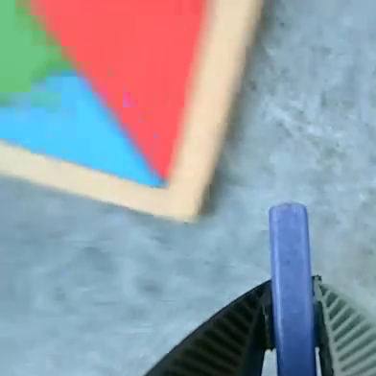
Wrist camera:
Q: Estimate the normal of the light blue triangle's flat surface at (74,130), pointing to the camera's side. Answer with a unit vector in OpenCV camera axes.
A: (-0.16, 0.53, -0.84)
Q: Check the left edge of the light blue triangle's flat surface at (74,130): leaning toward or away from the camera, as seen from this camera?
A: Away.
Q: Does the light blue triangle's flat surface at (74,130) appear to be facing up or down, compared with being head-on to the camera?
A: Down.
